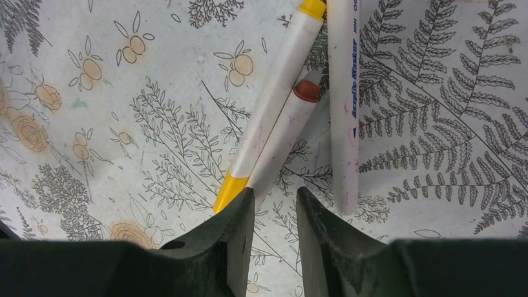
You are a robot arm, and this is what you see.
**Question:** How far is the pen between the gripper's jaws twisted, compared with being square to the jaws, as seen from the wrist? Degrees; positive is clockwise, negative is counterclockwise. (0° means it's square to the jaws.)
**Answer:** 25

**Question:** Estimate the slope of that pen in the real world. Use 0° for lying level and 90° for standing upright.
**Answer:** 2°

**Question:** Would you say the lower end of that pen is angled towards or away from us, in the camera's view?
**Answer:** away

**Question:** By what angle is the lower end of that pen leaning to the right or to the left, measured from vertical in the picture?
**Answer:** 27° left

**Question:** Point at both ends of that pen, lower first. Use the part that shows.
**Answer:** (248, 205) and (315, 74)

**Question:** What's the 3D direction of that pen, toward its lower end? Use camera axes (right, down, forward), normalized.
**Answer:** (-0.38, 0.79, 0.48)

